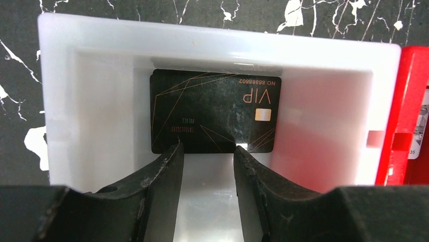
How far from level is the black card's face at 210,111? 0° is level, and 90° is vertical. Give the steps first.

Normal (right, down, forward): x=0.15, y=0.21, z=-0.97
Up: x=0.12, y=0.15, z=-0.98
Result: 4°

